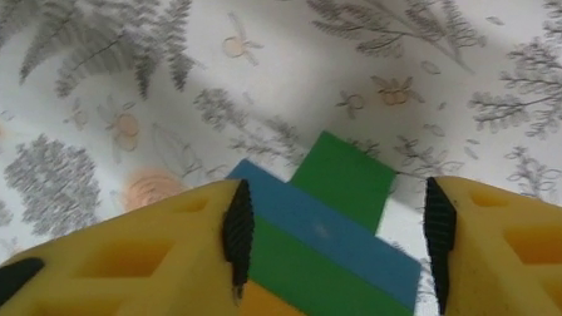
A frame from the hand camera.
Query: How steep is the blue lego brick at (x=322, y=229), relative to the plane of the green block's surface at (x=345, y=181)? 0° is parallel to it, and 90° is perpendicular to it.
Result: 1°
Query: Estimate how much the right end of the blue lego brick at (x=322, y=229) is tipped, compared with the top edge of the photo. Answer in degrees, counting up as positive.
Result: -33
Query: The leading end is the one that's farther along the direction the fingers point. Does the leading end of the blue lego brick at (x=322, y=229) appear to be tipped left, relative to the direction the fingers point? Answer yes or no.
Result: yes
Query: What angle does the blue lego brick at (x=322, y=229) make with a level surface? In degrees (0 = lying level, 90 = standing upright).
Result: 1°
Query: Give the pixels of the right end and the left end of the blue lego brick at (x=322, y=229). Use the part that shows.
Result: (x=420, y=291) and (x=231, y=170)
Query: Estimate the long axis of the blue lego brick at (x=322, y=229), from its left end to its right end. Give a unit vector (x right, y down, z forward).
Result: [0.85, 0.52, -0.12]
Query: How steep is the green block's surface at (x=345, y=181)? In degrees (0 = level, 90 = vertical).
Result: 84°
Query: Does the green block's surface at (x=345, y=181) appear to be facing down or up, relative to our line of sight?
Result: up
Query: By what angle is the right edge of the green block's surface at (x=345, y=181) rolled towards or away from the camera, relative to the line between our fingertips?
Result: 24° away
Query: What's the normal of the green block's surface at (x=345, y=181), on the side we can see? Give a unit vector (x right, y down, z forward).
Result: [0.34, -0.67, -0.66]
